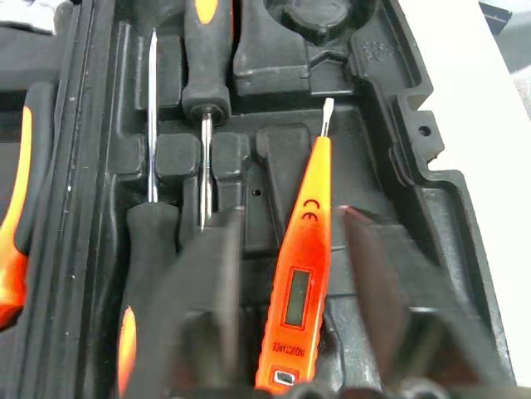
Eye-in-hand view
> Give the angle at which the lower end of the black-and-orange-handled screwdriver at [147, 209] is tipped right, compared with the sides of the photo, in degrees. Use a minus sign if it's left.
-3
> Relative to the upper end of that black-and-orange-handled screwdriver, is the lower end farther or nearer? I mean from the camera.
Nearer.
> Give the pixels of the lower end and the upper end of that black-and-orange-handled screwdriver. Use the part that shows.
[137, 393] and [159, 32]
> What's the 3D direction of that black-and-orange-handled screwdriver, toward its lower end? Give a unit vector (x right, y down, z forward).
(0.09, 0.91, -0.40)
